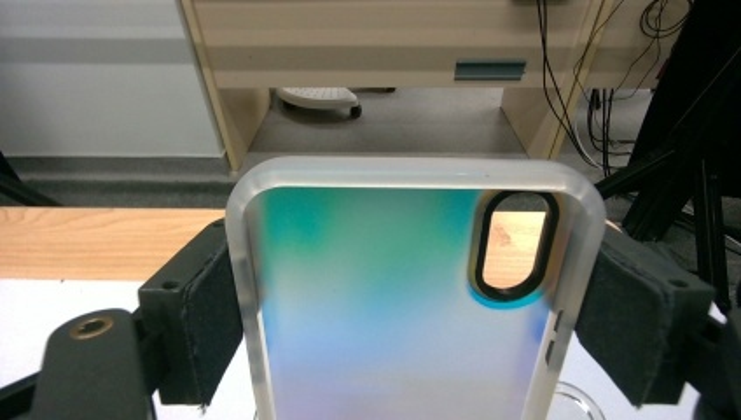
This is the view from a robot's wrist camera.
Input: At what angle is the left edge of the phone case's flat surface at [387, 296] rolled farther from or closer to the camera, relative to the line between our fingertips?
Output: 3 degrees closer to the camera.
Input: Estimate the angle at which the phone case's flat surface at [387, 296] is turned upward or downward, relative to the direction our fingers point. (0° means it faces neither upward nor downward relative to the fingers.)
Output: 5 degrees downward.
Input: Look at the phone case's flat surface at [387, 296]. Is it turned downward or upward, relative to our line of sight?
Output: Downward.
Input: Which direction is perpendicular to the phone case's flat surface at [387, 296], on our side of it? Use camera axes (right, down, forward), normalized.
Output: [0.07, 0.39, -0.92]
